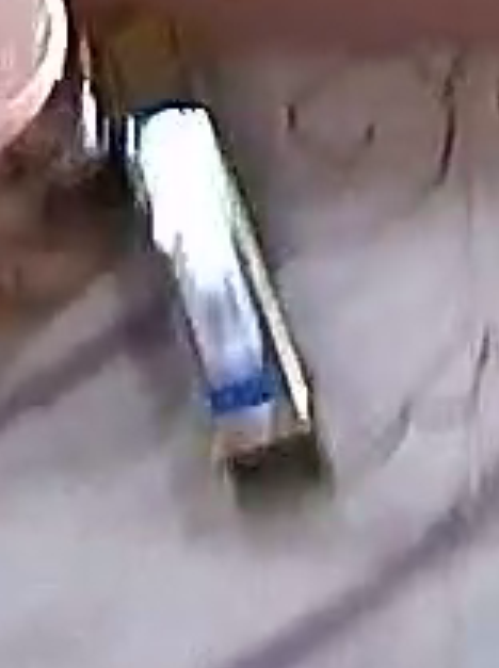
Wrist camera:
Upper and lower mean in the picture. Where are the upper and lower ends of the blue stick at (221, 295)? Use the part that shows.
(155, 100) and (289, 487)
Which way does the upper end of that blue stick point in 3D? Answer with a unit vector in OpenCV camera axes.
[-0.28, -0.85, 0.44]
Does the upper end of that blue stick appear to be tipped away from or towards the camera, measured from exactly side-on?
away
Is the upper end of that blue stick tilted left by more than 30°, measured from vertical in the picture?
no
